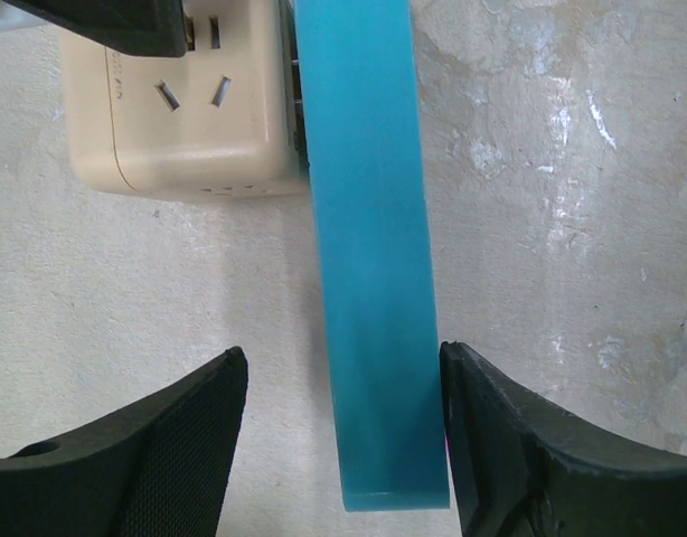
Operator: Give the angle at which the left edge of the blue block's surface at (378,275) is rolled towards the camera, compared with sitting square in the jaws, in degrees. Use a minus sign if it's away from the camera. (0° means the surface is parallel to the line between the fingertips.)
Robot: 2
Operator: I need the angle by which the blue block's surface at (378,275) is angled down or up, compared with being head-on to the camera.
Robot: 5° down
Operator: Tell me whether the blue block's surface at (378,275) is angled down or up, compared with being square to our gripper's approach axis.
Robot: up
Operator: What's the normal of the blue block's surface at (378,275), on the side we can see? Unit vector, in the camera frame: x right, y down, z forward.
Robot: [-0.03, 0.07, -1.00]
